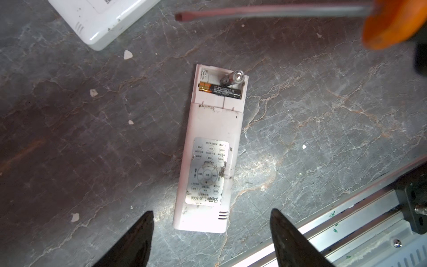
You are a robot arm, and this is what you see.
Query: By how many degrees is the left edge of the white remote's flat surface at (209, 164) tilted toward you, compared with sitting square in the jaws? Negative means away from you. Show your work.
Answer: Normal (right, down, forward): x=0.14, y=0.01, z=-0.99
Line between the fingertips: x=1.00, y=0.00, z=0.02
Result: 7
